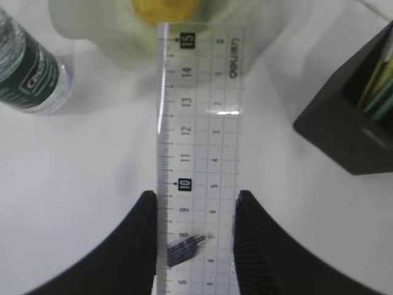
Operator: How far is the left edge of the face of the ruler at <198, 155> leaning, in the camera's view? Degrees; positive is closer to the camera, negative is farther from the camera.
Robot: -2
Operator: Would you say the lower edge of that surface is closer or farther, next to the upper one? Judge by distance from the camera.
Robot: Farther.
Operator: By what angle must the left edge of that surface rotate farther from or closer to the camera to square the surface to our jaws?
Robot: Turn it 4 degrees closer to the camera.
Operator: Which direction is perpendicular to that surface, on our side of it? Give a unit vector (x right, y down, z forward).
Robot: (-0.04, 0.24, -0.97)
